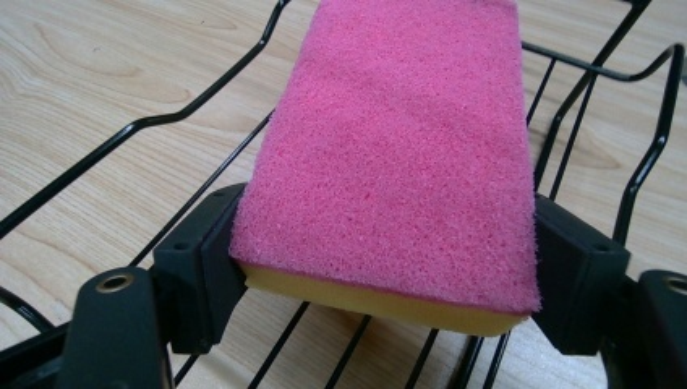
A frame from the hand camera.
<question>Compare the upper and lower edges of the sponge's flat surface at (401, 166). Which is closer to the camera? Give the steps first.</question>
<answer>Normal (right, down, forward): (-0.03, -0.45, -0.89)
Result: The lower edge</answer>
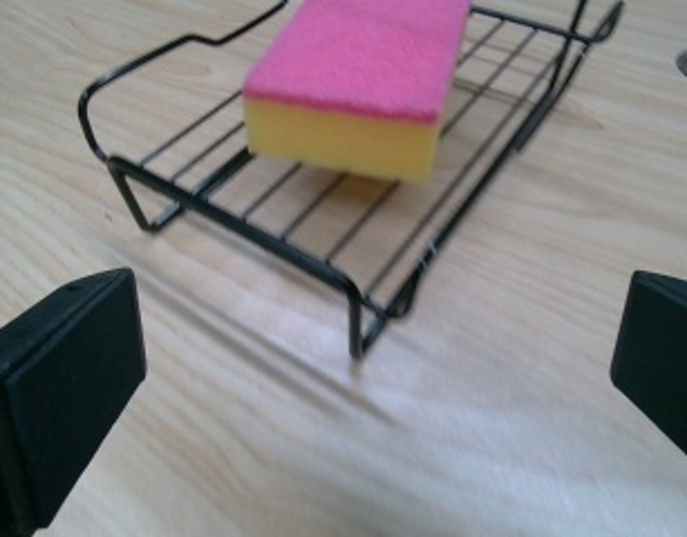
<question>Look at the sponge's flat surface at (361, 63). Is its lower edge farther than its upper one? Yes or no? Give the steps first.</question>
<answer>Normal (right, down, forward): (-0.02, -0.60, -0.80)
Result: No</answer>
